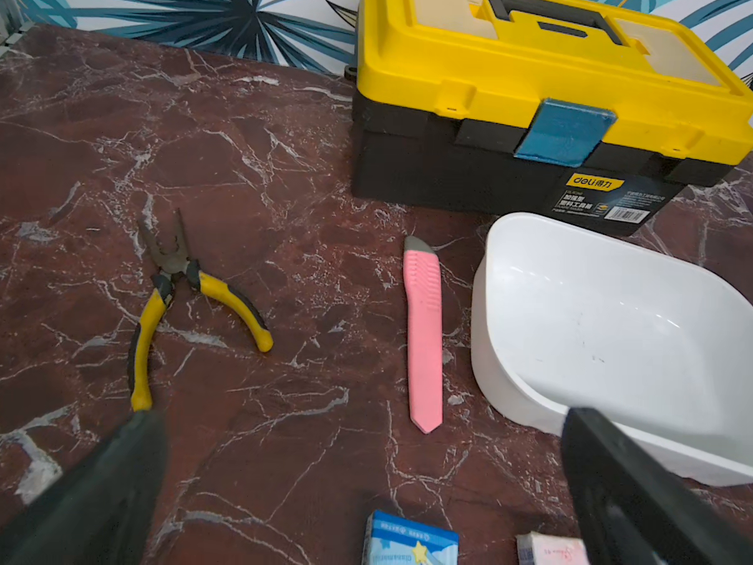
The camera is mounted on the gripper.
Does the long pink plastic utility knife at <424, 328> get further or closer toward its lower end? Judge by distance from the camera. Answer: closer
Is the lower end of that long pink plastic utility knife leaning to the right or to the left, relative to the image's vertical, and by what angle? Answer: 2° right
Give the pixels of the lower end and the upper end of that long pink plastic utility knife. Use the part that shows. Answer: <428, 432> and <420, 235>
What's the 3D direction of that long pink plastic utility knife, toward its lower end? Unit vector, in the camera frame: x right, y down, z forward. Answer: x=-0.03, y=0.88, z=-0.47
